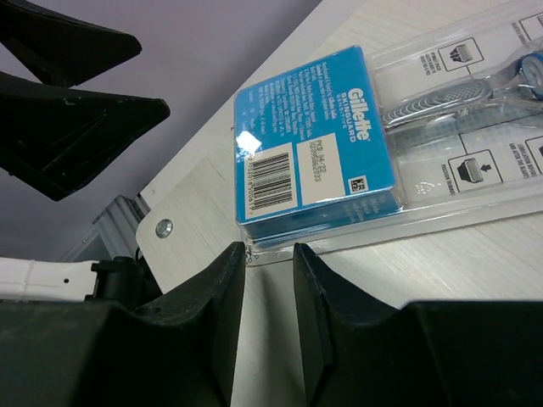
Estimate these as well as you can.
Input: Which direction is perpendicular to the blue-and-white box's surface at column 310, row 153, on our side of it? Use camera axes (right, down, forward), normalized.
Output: [-0.42, -0.39, -0.82]
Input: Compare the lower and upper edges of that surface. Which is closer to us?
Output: lower
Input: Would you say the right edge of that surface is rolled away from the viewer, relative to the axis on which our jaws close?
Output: no
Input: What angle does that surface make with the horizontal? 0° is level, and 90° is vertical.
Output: 0 degrees
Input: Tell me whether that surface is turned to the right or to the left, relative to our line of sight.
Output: left
